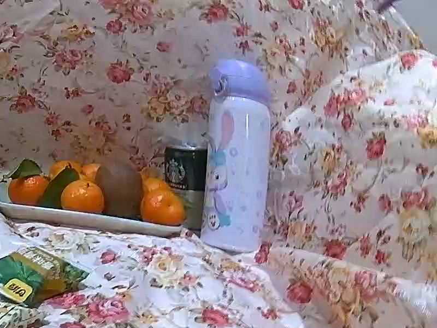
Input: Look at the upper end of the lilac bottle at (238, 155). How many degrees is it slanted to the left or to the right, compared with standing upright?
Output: to the left by 6 degrees
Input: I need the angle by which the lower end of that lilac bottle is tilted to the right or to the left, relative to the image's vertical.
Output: to the left by 5 degrees
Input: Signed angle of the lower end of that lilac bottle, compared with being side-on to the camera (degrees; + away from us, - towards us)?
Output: -8
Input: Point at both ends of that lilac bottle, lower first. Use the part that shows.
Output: (226, 250) and (242, 60)
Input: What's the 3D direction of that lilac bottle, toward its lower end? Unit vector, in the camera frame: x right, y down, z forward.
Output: x=-0.14, y=0.98, z=-0.10
